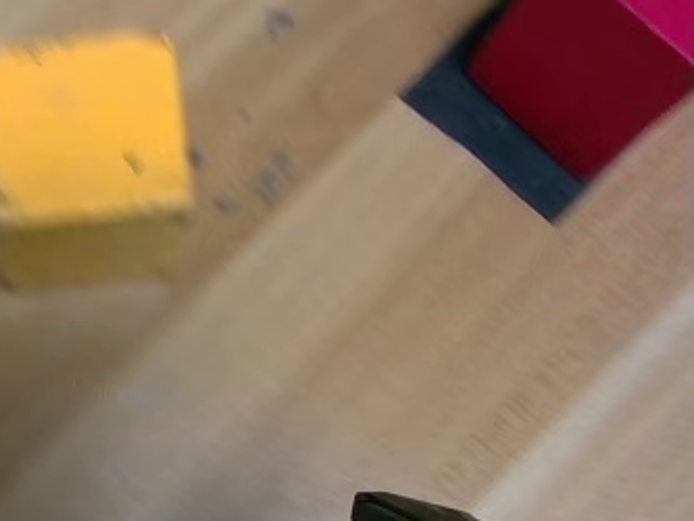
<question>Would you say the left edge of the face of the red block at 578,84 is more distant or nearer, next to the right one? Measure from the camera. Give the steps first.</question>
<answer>Normal (right, down, forward): [-0.63, 0.60, -0.49]
Result: More distant.</answer>
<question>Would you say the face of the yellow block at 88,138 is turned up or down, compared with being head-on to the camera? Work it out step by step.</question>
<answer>Normal (right, down, forward): [0.31, -0.38, -0.87]
Result: Up.</answer>
